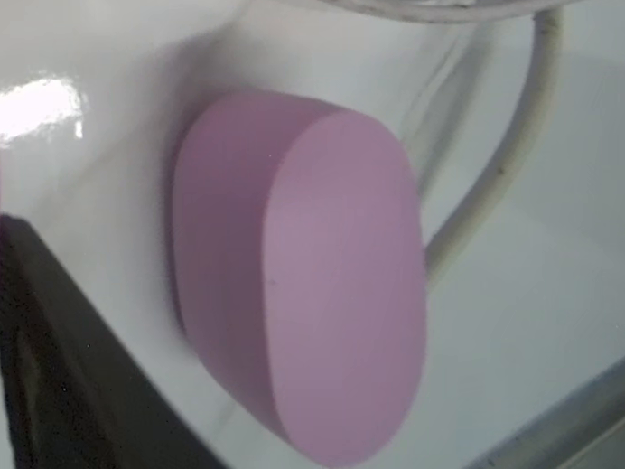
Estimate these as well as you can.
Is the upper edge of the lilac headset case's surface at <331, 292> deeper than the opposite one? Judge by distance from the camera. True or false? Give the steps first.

Normal (right, down, forward): [0.78, 0.27, -0.56]
Result: False.

